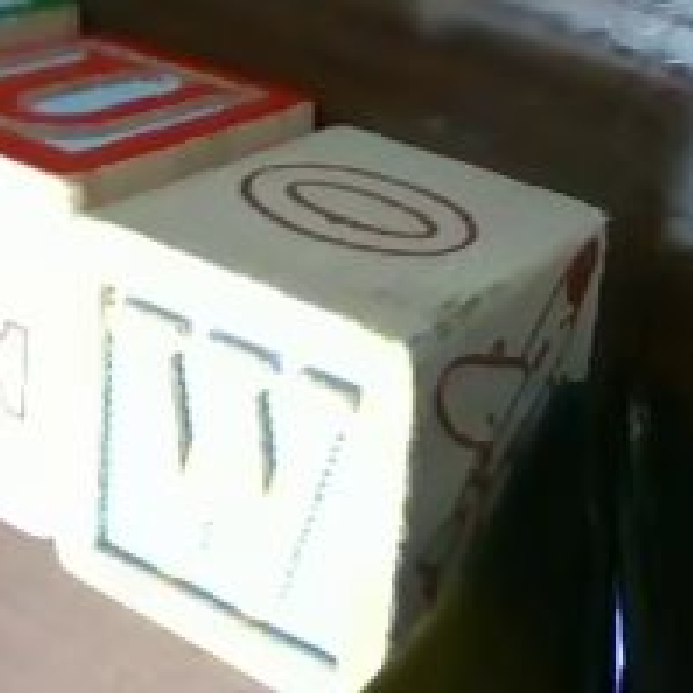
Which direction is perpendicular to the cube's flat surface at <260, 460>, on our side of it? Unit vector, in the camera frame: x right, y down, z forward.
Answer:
(-0.57, 0.32, -0.76)
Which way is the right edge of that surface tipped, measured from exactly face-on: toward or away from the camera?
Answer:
toward
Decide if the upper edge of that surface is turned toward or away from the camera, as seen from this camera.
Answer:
toward
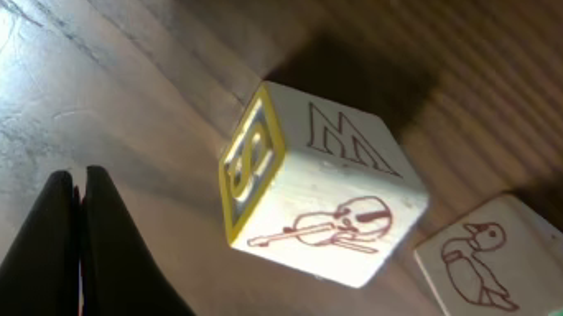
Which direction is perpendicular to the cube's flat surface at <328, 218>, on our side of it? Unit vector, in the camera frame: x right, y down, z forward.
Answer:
(0.19, 0.59, -0.78)
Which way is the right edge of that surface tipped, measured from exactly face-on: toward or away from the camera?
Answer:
away
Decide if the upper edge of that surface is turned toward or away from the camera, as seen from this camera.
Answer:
toward
